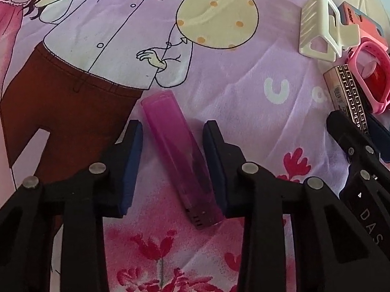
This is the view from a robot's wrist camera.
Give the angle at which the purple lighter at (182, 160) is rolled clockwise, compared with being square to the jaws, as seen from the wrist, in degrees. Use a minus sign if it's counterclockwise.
-24
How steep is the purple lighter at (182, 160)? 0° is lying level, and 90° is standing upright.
1°
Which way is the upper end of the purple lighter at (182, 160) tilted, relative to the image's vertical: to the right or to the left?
to the left
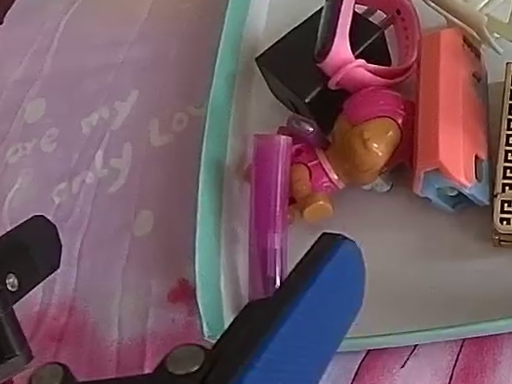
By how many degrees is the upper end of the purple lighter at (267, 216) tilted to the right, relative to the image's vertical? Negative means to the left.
2
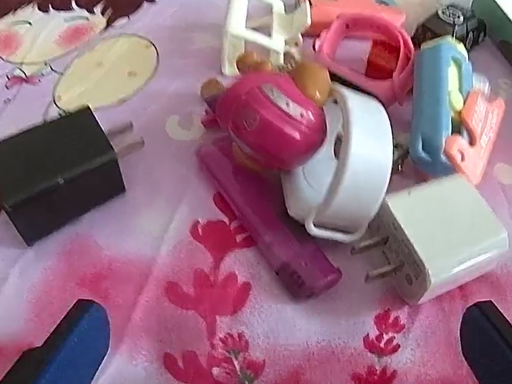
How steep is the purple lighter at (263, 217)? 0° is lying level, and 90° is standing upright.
0°
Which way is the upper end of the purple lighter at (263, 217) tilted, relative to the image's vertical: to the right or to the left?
to the left
